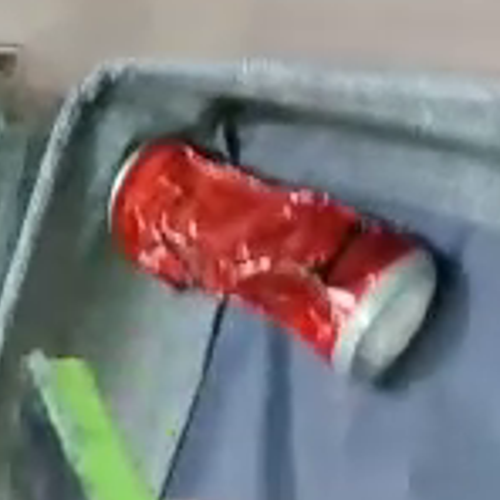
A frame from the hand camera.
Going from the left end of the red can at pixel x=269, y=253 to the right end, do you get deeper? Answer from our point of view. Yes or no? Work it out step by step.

Ends: right x=422, y=322; left x=115, y=185
Axis, left to right (right, down, forward): (0.77, 0.34, -0.55)
Result: No

